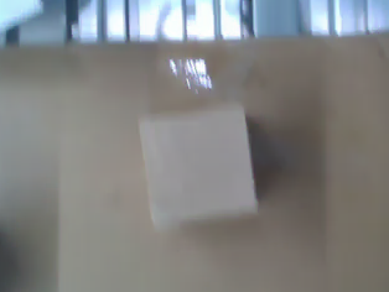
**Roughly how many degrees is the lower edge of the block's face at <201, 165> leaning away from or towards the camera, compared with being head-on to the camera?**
2 deg towards

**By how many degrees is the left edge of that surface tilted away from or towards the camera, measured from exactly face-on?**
4 deg away

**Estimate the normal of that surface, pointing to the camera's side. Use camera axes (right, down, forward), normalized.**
x=-0.07, y=-0.06, z=-1.00

